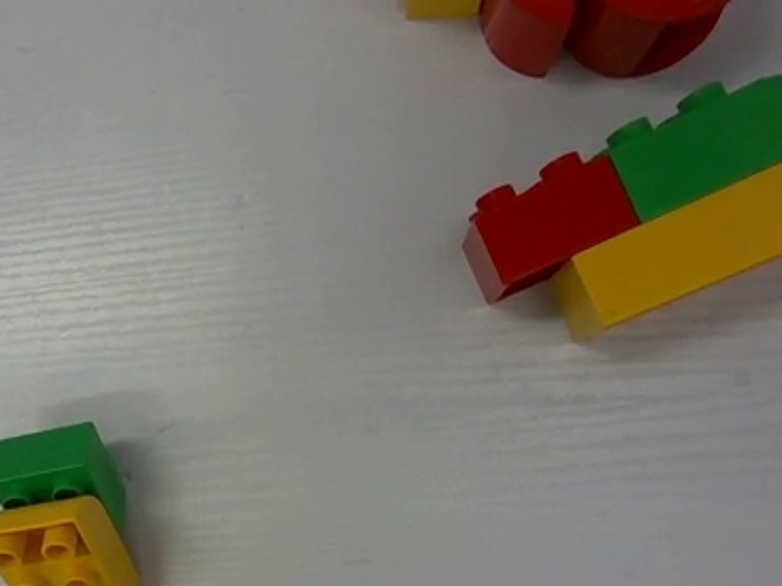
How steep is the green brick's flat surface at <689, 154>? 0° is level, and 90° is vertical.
2°.
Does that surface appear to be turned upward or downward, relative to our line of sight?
Up.
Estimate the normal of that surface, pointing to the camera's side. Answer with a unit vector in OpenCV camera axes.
x=0.00, y=-0.19, z=-0.98
